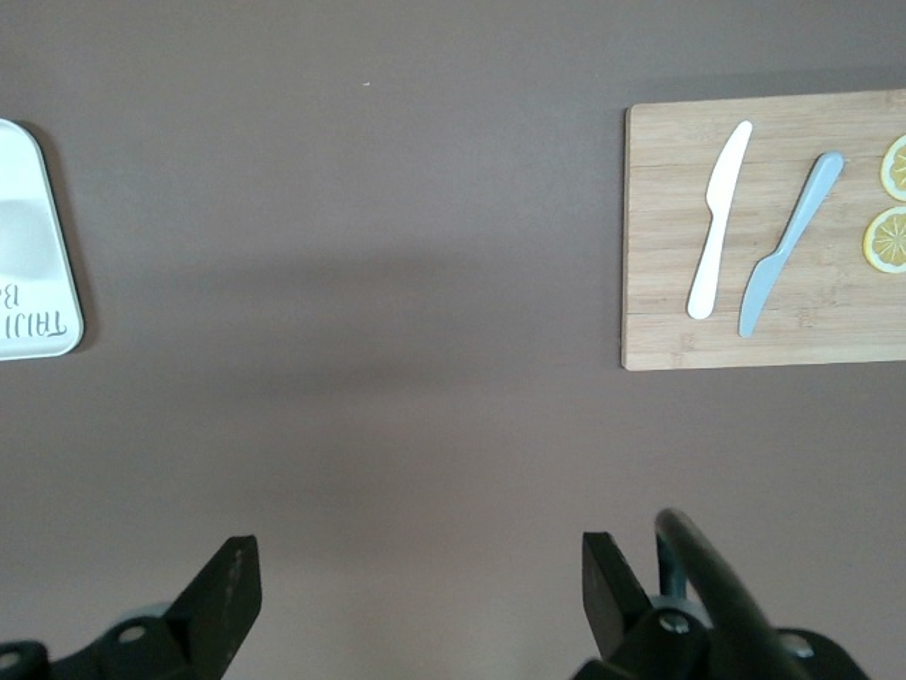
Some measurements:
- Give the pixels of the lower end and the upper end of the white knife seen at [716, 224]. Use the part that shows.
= [698, 319] and [736, 120]
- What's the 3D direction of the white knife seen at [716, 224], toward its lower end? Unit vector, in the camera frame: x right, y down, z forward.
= [-0.09, 0.97, 0.23]
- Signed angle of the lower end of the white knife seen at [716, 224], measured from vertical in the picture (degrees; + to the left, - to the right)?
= 11
